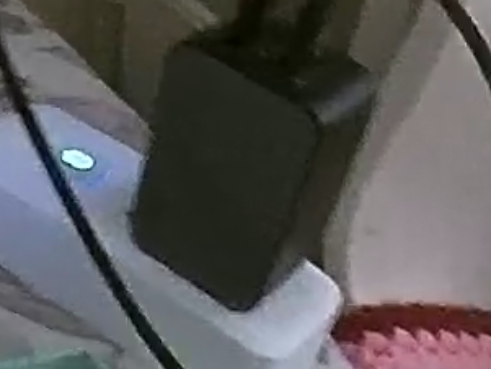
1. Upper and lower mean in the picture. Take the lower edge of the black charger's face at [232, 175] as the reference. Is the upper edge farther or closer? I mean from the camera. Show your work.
Normal (right, down, forward): x=-0.45, y=0.39, z=-0.80
Result: closer
